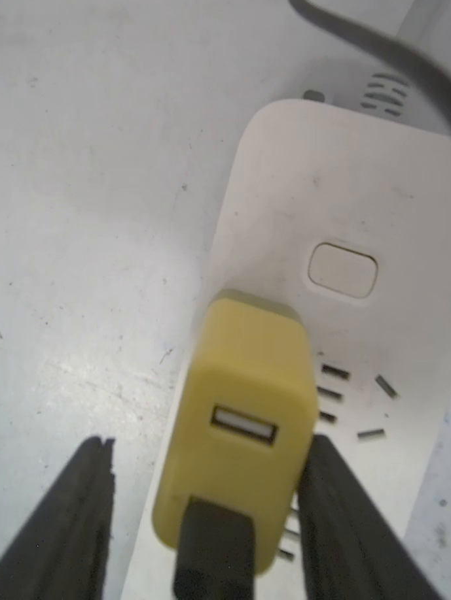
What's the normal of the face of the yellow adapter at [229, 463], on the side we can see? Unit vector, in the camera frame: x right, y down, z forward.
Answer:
x=-0.08, y=0.18, z=-0.98
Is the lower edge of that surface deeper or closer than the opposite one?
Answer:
Deeper
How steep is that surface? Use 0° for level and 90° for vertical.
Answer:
4°
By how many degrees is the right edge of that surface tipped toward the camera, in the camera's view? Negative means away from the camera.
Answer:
5
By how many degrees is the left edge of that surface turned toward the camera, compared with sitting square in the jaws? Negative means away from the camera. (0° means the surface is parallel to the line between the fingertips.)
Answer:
-6
